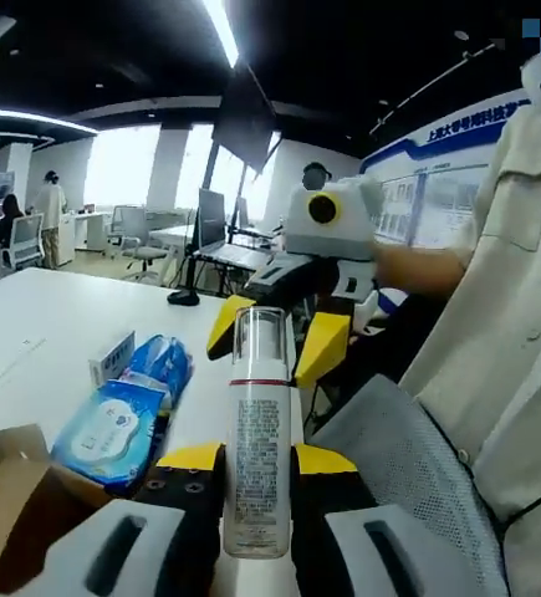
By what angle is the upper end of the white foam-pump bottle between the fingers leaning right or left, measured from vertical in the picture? right by 2 degrees
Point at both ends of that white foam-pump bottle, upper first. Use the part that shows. (262, 308) and (252, 558)
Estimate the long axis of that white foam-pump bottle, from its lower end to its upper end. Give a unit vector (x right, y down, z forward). x=0.02, y=-0.84, z=0.54
